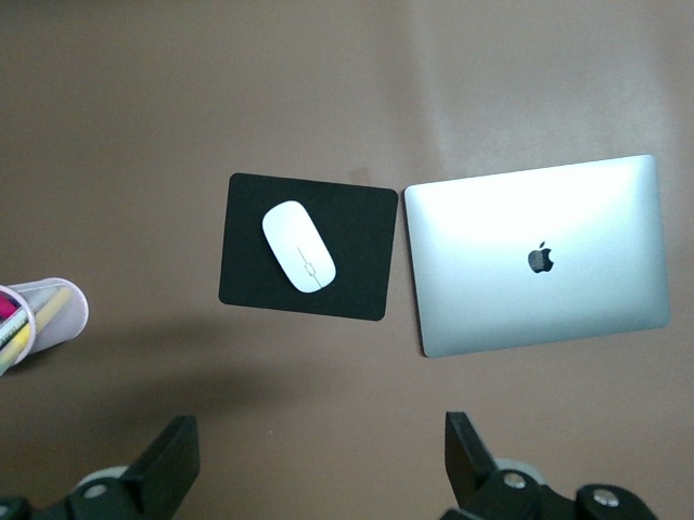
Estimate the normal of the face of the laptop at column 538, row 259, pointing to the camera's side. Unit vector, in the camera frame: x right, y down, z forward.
x=-0.02, y=0.05, z=-1.00
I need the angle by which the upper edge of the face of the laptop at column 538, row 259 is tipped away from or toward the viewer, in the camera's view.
3° toward
